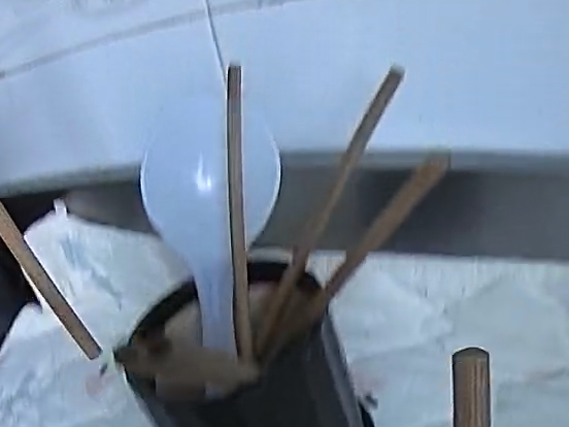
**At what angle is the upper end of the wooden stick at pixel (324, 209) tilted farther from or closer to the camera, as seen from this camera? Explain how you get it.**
Ends: upper (400, 67); lower (256, 354)
Axis, lower to upper (right, down, forward): x=0.42, y=-0.90, z=-0.15
Result: 7° closer

